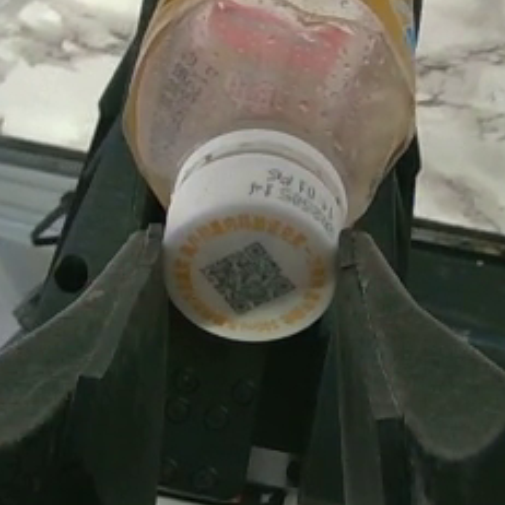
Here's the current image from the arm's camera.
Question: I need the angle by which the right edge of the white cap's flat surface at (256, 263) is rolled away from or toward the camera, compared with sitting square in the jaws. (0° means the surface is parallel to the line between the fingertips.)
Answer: toward the camera by 1 degree

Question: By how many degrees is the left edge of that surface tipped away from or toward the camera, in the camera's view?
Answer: away from the camera by 3 degrees

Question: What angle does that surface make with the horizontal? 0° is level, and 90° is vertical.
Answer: 32 degrees

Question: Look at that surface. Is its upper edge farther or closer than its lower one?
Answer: closer

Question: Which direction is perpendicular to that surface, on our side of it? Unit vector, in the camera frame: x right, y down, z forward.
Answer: [-0.05, 0.60, -0.80]

